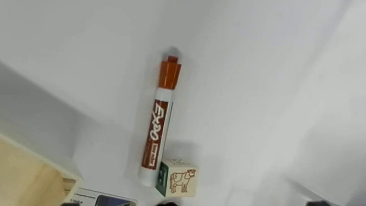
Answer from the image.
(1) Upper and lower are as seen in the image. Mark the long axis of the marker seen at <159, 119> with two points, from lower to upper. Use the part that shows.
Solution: <146, 186> and <174, 50>
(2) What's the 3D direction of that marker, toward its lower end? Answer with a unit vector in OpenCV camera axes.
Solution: [-0.20, 0.98, 0.06]
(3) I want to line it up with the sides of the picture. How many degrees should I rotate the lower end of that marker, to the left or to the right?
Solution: turn it right by 12°
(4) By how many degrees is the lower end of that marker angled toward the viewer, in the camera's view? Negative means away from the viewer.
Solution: -6
